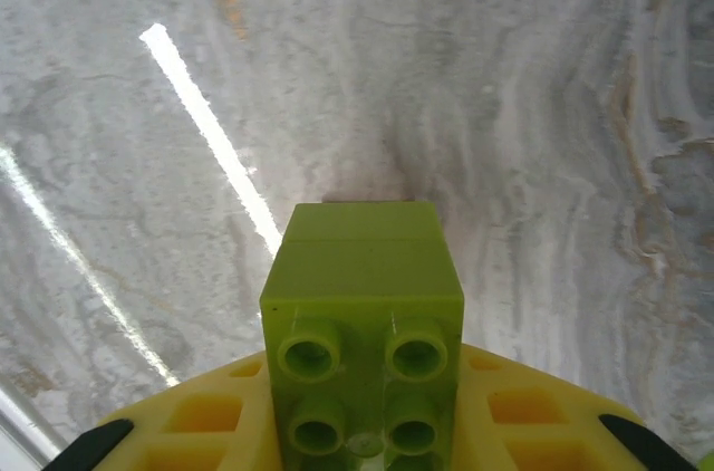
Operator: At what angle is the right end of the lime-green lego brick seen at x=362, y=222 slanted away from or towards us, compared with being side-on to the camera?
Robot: 0 degrees
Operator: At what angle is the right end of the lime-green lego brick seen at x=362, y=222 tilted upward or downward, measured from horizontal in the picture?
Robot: up by 1 degree
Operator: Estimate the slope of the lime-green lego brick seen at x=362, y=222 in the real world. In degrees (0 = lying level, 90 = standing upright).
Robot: 4 degrees
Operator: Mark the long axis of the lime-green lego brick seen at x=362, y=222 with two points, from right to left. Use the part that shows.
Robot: x=441, y=220 and x=283, y=224
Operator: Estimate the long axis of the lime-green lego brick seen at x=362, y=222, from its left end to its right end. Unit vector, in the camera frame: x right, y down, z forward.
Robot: [1.00, -0.02, -0.02]
